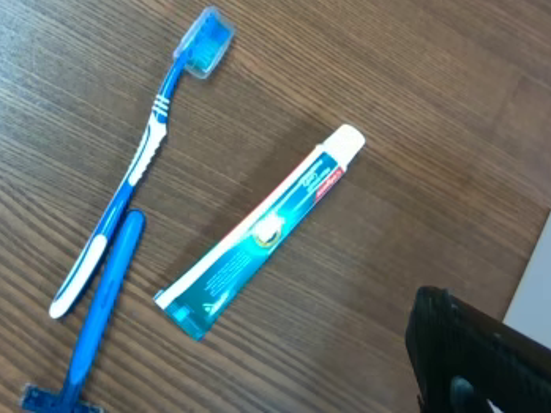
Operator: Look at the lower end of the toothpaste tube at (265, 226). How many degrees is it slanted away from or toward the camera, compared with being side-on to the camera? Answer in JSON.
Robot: {"direction": "toward", "degrees": 4}
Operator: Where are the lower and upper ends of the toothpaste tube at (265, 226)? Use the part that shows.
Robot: (174, 322) and (356, 130)
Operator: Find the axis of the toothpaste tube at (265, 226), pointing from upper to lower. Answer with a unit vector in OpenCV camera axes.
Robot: x=-0.68, y=0.72, z=-0.10
